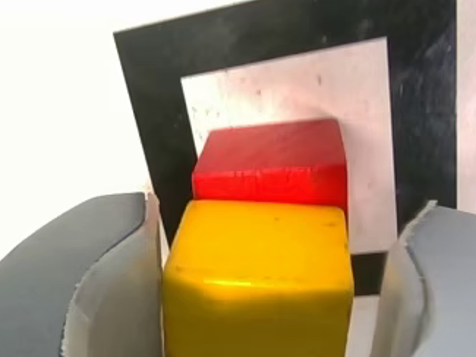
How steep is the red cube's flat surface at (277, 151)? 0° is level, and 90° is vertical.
88 degrees
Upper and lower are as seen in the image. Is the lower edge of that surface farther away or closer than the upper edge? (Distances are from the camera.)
closer
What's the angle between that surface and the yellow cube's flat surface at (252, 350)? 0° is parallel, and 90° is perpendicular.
86 degrees
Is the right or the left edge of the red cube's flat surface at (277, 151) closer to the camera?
right
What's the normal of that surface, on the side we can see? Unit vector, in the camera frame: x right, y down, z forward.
(-0.09, -0.94, -0.34)
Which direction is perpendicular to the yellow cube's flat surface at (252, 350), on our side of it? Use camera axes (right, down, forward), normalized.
(-0.08, 0.29, -0.95)
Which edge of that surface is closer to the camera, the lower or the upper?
upper
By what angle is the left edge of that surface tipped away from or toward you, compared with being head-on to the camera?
5 degrees away
